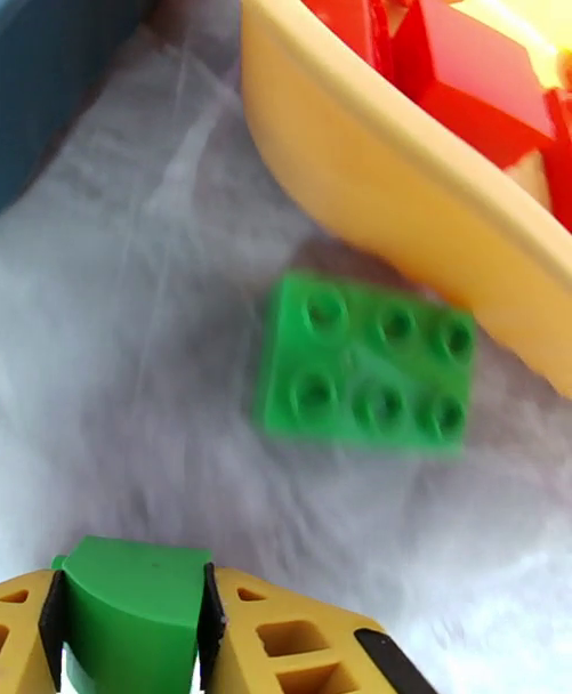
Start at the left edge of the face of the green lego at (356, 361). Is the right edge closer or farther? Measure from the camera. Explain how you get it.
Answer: Normal (right, down, forward): [0.19, -0.07, -0.98]
Result: farther
